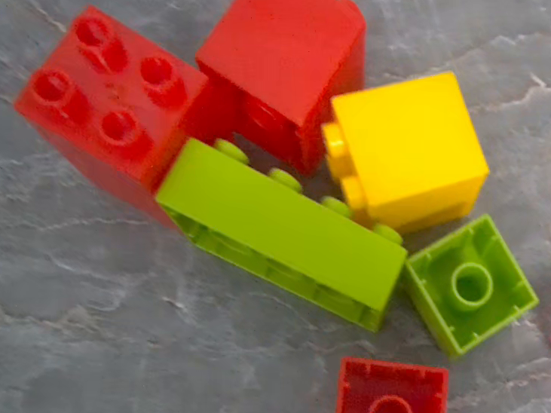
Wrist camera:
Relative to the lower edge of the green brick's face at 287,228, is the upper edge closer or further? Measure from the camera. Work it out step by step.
Normal (right, down, forward): (-0.15, -0.35, -0.93)
Result: further
